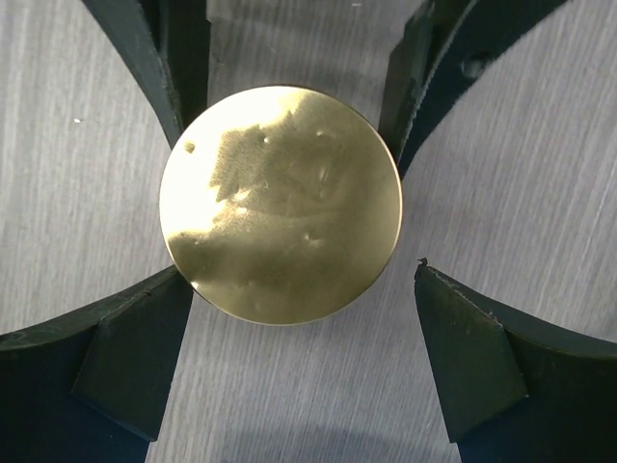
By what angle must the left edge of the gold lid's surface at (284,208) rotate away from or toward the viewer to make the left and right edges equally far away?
Turn it 2 deg away from the viewer
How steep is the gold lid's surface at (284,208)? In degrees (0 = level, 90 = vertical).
1 deg
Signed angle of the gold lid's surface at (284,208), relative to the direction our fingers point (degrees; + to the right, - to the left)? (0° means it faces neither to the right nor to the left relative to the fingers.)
7
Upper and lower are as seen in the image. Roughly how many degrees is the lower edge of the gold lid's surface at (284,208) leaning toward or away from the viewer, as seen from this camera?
7 deg away from the viewer
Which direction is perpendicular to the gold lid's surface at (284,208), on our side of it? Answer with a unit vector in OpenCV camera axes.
x=0.09, y=0.17, z=-0.98
